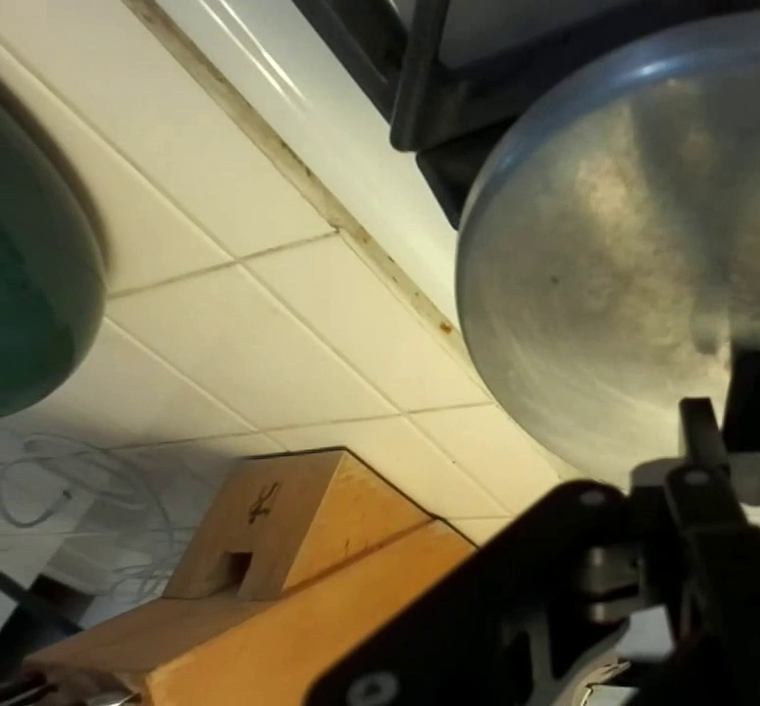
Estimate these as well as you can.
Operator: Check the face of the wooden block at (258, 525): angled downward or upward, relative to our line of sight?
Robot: up
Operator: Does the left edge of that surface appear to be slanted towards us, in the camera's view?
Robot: no
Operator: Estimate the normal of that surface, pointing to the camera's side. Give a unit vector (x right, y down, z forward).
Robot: (-0.64, -0.59, -0.49)
